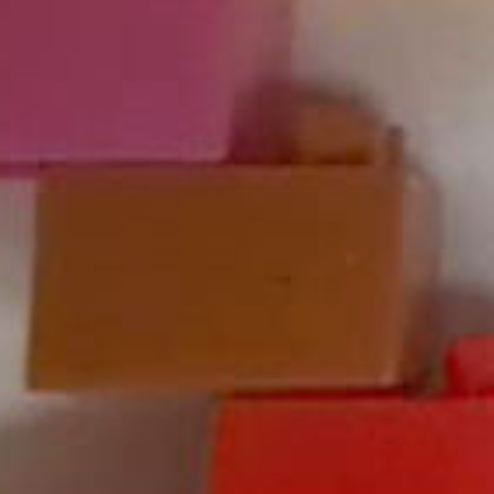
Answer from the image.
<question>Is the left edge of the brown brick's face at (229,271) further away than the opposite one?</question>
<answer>Yes</answer>
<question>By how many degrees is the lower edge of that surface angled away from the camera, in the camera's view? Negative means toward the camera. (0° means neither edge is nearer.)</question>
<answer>-1</answer>
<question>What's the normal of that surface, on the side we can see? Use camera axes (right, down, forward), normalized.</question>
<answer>x=-0.19, y=-0.03, z=-0.98</answer>
